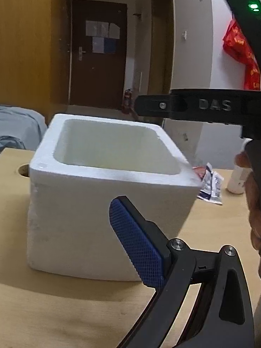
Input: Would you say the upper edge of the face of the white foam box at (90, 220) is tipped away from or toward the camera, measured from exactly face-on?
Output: toward
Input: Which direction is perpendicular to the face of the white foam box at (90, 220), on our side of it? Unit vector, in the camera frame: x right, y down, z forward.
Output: x=0.16, y=0.52, z=-0.84
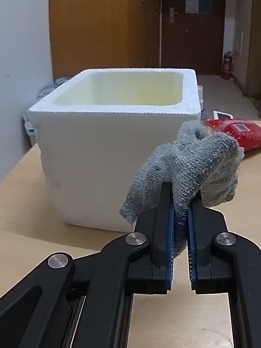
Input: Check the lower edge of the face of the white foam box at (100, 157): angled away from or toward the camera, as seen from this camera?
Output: away
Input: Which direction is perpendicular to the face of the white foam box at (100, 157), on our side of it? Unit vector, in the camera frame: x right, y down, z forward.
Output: x=-0.19, y=0.59, z=-0.79
